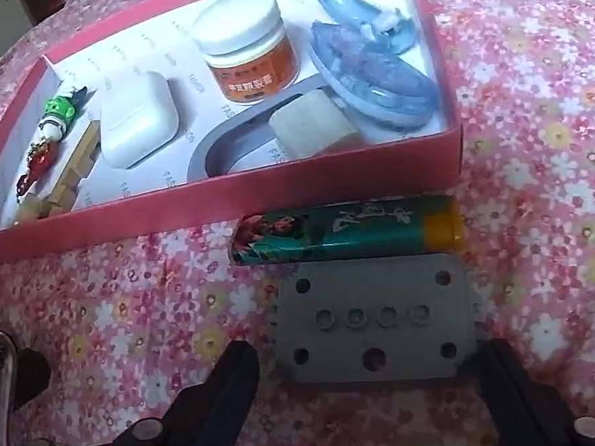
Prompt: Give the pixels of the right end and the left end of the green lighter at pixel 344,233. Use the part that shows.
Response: 460,221 and 228,245

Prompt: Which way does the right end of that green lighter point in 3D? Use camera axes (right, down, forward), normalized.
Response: x=0.96, y=-0.11, z=-0.26

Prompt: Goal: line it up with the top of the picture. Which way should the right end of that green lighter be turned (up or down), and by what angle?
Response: Turn it down by 6 deg.

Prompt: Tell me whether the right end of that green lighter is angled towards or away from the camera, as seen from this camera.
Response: Towards.

